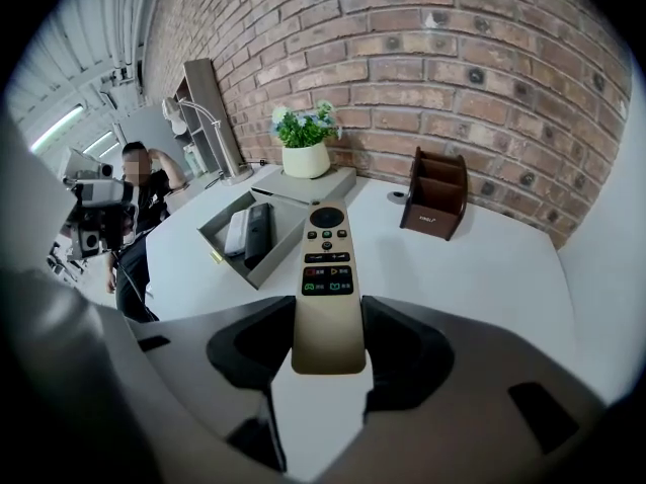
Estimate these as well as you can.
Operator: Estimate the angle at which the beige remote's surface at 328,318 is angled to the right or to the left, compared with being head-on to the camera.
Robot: 3° left
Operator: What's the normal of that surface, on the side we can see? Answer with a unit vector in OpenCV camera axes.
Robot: [-0.09, -0.54, -0.84]
